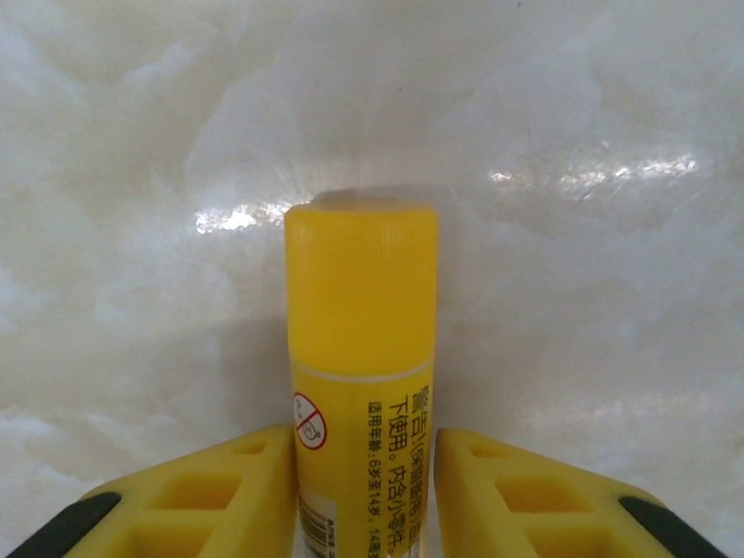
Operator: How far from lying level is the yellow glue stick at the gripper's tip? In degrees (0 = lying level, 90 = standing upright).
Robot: 2°
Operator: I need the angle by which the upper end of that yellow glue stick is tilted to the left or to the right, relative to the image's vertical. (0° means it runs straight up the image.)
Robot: 1° to the right
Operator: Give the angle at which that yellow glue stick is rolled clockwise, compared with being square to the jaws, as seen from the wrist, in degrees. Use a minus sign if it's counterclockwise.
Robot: 1
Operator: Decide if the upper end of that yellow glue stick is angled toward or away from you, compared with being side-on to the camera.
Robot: toward me
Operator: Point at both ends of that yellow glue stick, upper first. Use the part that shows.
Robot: (x=366, y=200) and (x=361, y=557)
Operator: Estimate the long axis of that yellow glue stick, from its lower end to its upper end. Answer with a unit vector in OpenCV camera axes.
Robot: x=0.02, y=-0.98, z=-0.21
